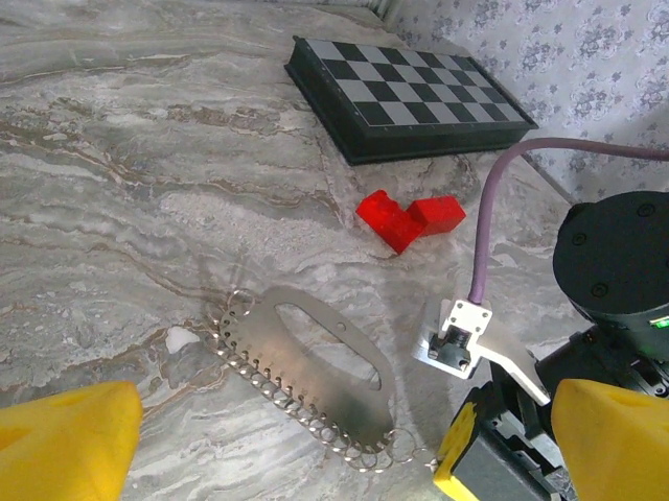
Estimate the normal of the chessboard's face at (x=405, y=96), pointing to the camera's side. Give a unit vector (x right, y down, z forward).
[0.38, -0.56, -0.74]

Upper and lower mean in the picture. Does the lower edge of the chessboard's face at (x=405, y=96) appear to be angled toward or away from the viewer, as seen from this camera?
Toward the viewer.

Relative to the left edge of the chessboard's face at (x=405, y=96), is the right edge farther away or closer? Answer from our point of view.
Farther away.

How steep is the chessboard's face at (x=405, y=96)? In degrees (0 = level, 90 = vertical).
0 degrees.

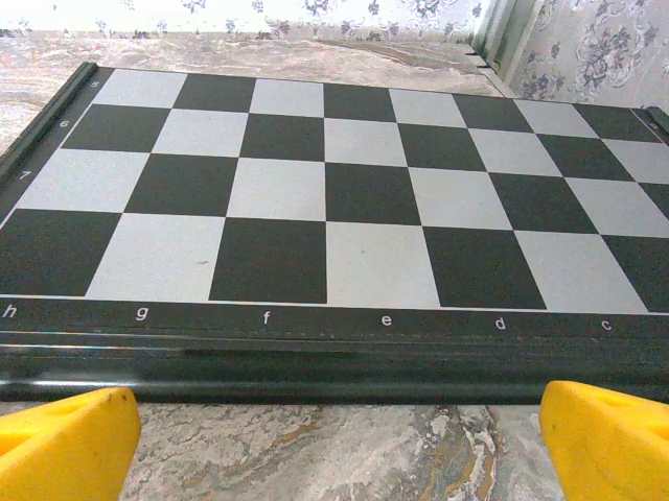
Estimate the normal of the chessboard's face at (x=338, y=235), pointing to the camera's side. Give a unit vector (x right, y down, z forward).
[0.09, -0.66, -0.75]

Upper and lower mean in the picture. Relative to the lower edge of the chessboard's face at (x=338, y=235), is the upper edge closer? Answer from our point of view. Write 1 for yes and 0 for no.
0

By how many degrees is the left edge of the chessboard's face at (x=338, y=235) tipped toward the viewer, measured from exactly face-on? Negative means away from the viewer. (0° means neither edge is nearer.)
8

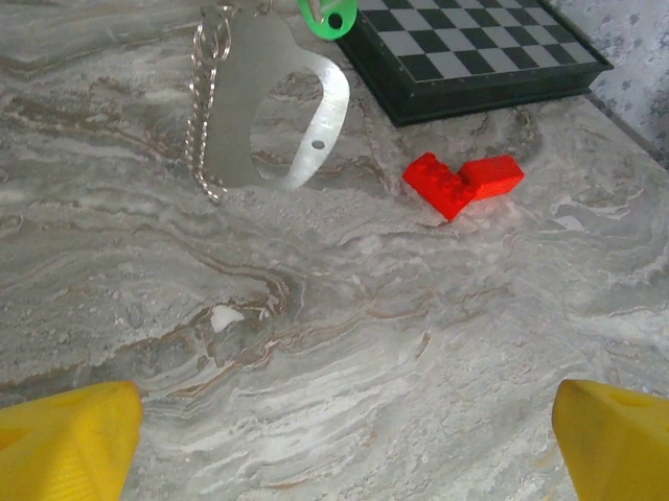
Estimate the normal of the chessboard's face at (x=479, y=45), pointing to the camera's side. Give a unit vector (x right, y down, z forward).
[0.26, -0.49, -0.83]

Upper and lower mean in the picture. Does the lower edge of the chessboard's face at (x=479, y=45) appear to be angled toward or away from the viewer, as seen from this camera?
Toward the viewer.

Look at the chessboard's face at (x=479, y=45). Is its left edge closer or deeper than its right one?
Closer.

